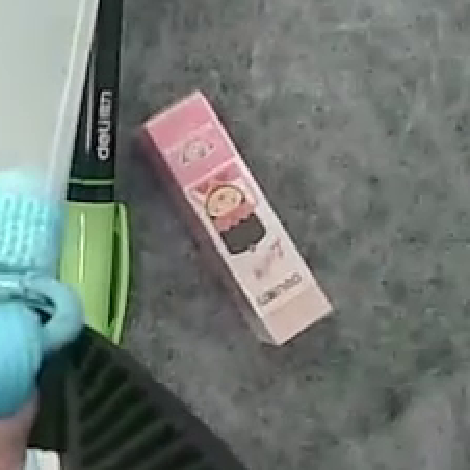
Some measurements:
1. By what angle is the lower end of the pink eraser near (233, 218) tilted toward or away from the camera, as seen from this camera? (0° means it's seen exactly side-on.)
away by 6°
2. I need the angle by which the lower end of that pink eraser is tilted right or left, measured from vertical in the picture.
right by 31°
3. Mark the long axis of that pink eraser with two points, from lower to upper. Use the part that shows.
(302, 333) and (167, 107)
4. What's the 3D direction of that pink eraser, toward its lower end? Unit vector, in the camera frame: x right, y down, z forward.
x=0.50, y=0.86, z=0.12
